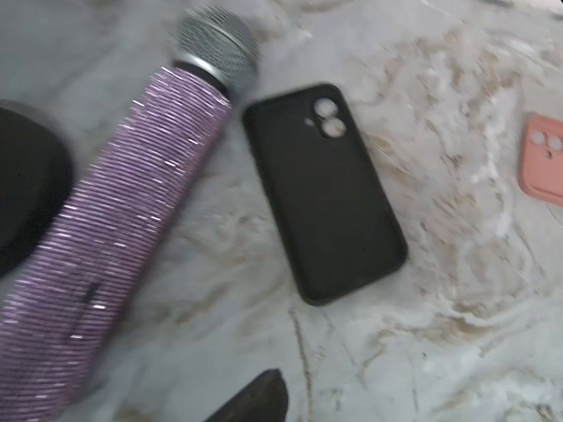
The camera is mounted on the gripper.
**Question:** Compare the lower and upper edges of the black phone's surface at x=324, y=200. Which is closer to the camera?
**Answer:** Lower.

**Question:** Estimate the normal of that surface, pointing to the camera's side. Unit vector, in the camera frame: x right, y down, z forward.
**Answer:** x=-0.19, y=-0.38, z=-0.90

